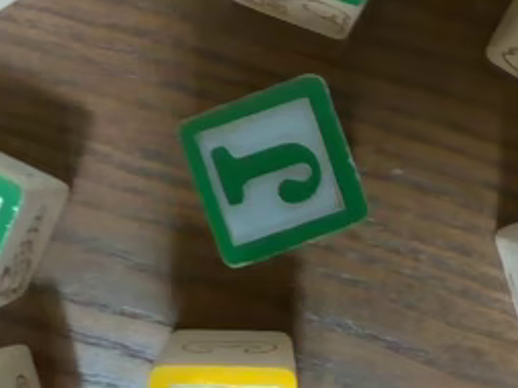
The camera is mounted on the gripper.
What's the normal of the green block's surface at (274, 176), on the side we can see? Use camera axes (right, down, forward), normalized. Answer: (-0.02, 0.02, -1.00)
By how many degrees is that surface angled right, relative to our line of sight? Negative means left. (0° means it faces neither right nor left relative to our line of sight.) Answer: 0
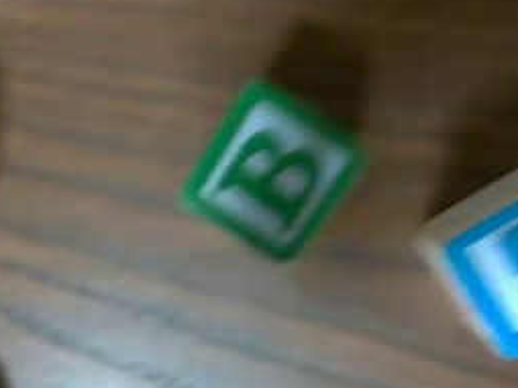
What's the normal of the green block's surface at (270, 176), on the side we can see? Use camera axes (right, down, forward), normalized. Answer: (-0.03, 0.03, -1.00)
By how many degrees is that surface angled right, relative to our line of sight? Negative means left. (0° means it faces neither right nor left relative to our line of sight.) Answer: -1
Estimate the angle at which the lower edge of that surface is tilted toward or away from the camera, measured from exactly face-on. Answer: 1 degree away
